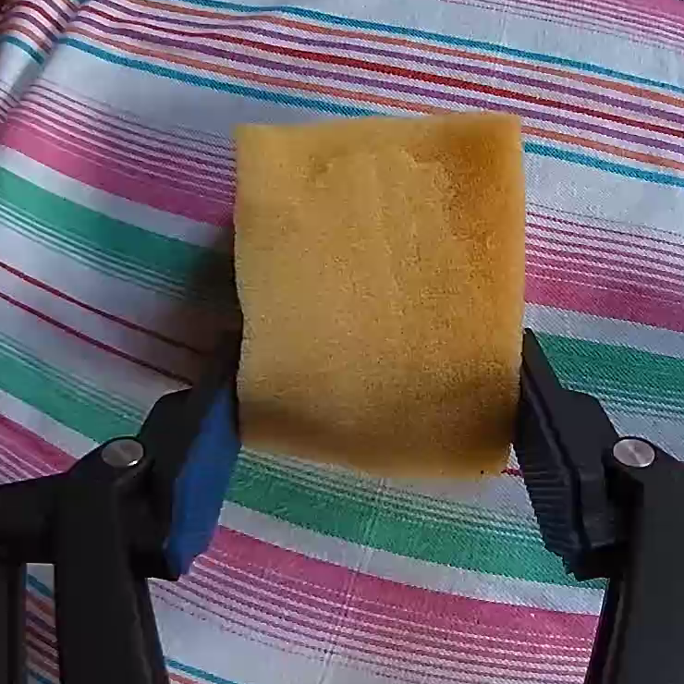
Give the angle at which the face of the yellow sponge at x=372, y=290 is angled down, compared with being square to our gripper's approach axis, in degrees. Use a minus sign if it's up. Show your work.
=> Normal (right, down, forward): [-0.04, 0.05, -1.00]
Fingers: [0.05, -0.50, 0.87]
Result: -27
